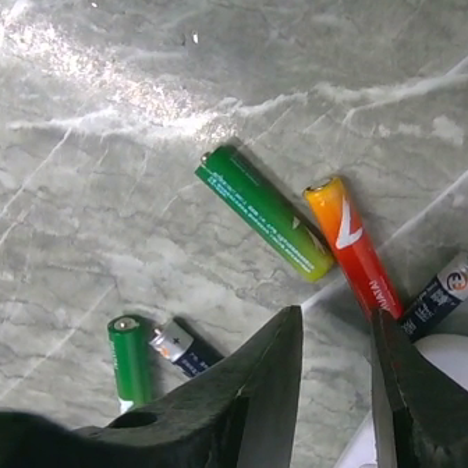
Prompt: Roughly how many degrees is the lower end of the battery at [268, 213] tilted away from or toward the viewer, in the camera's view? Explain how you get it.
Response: Ends: lower [326, 272]; upper [208, 152]
Axis, upper to lower (right, down, forward): x=0.70, y=0.71, z=0.08
Result: 5 deg away from the viewer

